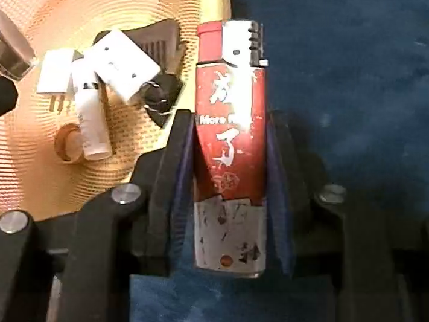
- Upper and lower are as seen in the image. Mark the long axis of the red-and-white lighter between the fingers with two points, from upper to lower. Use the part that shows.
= [233, 20] and [228, 276]
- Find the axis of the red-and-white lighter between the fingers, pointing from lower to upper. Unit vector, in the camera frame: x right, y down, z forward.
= x=0.02, y=-1.00, z=-0.05
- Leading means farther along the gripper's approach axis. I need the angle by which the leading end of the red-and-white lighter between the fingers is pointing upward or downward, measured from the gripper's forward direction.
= 59° up.
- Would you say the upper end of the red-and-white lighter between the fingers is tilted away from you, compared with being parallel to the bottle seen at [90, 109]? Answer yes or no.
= No.
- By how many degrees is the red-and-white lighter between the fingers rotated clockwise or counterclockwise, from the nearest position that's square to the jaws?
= 1° CW.
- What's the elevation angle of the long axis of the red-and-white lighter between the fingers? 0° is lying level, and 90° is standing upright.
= 11°.
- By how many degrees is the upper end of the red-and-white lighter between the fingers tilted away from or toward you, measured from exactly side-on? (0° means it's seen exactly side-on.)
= 1° toward.
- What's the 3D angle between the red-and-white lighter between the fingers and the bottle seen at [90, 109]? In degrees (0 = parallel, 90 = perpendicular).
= 24°.
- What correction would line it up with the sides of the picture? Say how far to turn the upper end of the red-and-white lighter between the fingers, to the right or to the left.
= Turn it 1° left.
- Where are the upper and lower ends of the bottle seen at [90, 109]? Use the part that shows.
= [82, 57] and [100, 160]
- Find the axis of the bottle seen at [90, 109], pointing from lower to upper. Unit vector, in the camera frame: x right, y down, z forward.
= x=-0.31, y=-0.93, z=0.19
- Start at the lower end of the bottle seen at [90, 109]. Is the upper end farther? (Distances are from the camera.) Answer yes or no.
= Yes.
